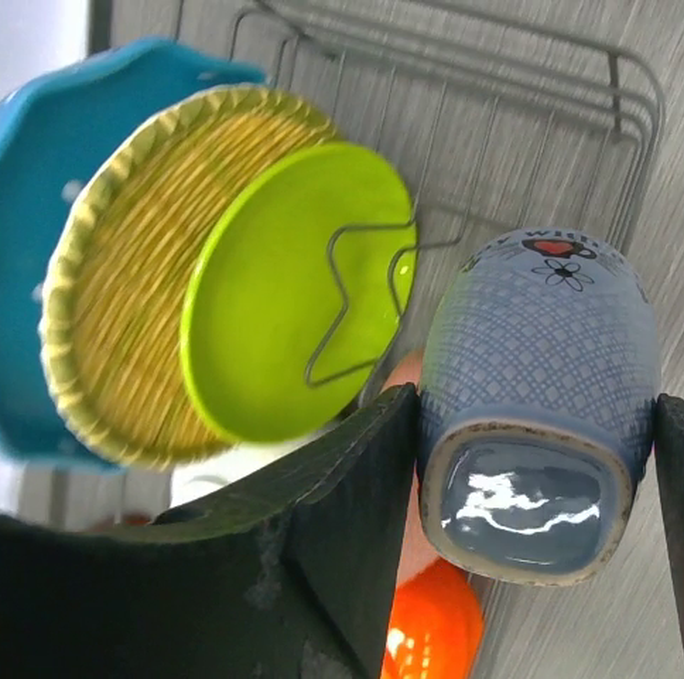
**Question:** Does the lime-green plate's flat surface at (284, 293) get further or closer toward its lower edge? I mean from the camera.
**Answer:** Further.

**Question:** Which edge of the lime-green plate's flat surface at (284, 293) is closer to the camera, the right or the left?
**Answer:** Left.

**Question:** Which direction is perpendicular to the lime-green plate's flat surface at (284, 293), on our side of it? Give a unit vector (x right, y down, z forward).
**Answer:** [0.74, 0.37, -0.57]

